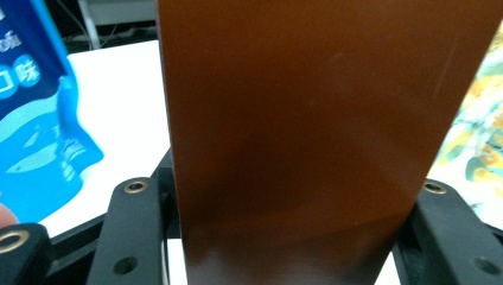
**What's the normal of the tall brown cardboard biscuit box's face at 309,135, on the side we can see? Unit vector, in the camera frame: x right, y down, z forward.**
(0.04, 0.53, -0.85)

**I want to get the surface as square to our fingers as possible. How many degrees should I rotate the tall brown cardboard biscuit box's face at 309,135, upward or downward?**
Turn it up by 14°.

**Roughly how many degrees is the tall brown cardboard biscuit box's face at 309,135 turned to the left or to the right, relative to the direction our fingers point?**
Right by 2°.

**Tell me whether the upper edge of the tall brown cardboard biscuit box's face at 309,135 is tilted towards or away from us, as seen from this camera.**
Towards.

